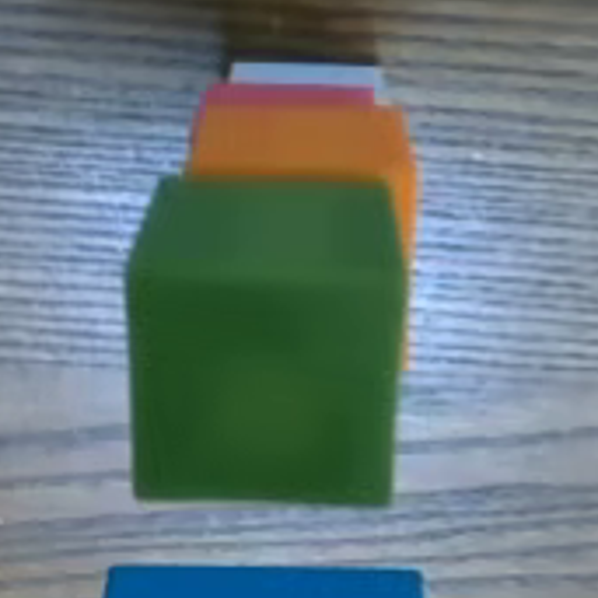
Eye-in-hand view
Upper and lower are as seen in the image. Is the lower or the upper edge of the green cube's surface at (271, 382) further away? the lower edge
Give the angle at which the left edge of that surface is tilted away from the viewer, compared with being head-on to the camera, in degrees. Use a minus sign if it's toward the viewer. 1
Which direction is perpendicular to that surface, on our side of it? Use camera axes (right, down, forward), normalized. [0.00, 0.34, -0.94]
